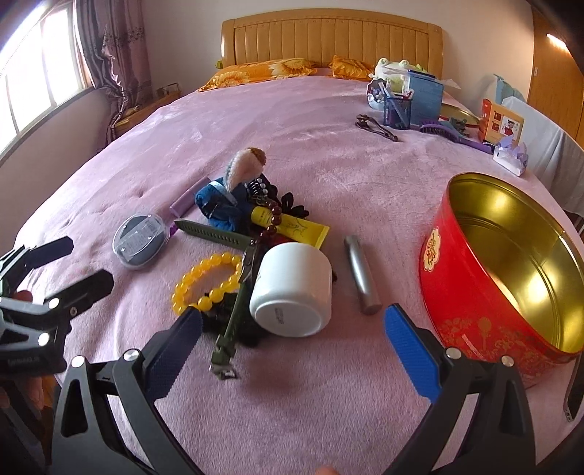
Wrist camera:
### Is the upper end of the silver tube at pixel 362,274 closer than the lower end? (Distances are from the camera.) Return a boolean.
False

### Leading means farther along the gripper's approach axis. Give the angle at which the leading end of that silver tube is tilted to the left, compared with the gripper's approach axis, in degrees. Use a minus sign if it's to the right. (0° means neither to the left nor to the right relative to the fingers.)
4

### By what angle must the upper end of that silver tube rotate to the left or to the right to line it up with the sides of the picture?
Turn it 16 deg to the right.

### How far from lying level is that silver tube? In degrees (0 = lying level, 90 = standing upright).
2 deg.

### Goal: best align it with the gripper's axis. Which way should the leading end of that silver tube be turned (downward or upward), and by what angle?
Turn it 31 deg downward.

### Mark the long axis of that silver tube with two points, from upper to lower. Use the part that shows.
350,235 and 372,314

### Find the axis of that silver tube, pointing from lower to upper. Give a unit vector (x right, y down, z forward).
x=-0.05, y=-0.70, z=0.71

